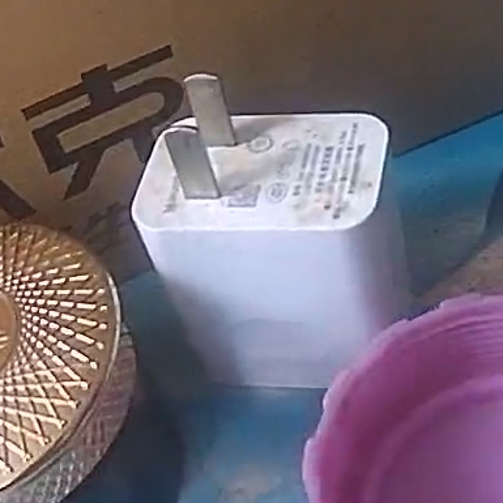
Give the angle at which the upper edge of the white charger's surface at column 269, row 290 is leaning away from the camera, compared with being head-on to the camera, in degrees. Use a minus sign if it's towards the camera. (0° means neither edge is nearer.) -52
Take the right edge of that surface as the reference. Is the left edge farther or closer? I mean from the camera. farther
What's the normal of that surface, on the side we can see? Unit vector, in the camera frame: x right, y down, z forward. x=-0.21, y=0.75, z=-0.63
